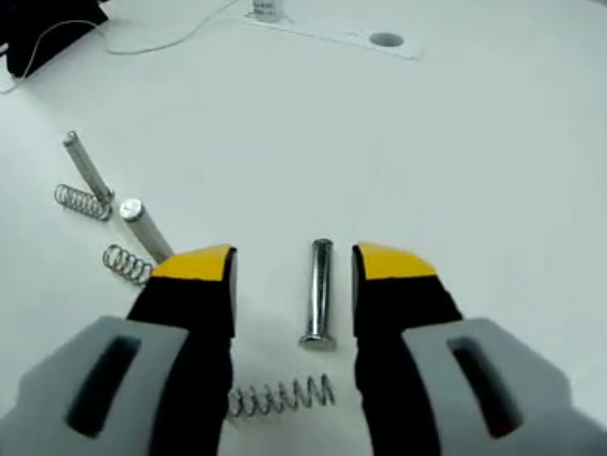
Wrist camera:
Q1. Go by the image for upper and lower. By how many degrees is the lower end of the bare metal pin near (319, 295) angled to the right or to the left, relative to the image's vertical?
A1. to the left by 3°

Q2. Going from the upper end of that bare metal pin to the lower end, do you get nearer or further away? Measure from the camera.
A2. nearer

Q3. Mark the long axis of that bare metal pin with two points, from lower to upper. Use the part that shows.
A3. (316, 350) and (322, 239)

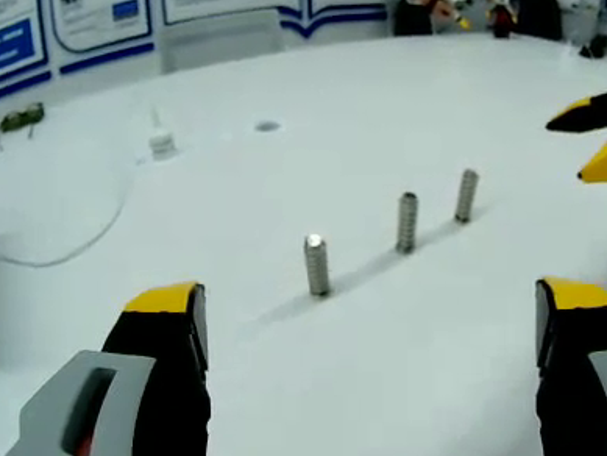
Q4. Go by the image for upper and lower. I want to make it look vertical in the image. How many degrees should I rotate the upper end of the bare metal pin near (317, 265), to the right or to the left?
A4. turn it to the right by 7°

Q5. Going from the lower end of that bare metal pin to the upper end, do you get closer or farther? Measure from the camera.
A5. closer

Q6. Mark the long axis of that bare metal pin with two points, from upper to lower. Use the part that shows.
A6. (313, 234) and (321, 296)

